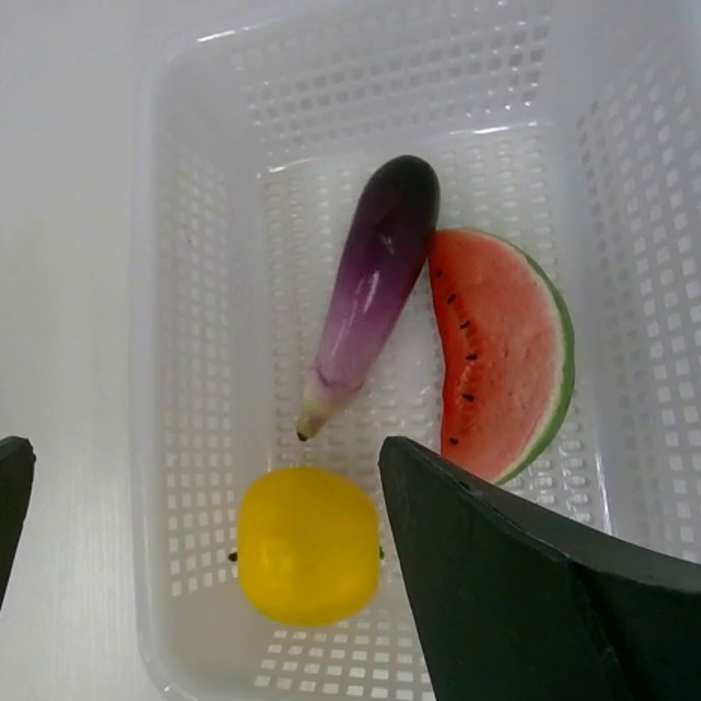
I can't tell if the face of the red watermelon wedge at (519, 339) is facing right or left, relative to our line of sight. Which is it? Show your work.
Normal (right, down, forward): (-0.41, -0.14, -0.90)
Result: Left

